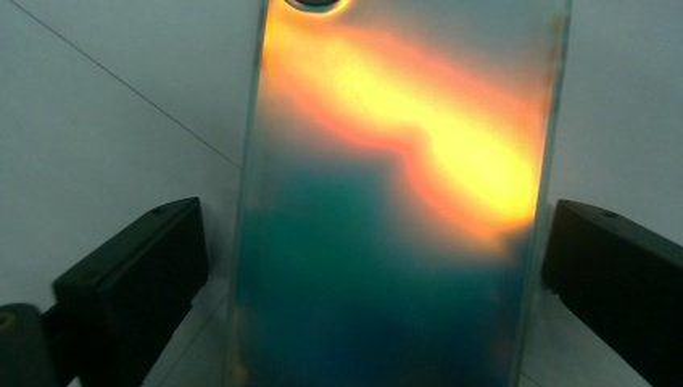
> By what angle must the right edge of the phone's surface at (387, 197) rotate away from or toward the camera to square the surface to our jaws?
turn it away from the camera by 2°
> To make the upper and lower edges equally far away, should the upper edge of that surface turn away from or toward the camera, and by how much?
turn it away from the camera by 2°
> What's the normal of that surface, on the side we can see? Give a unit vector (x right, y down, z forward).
(-0.04, 0.03, -1.00)
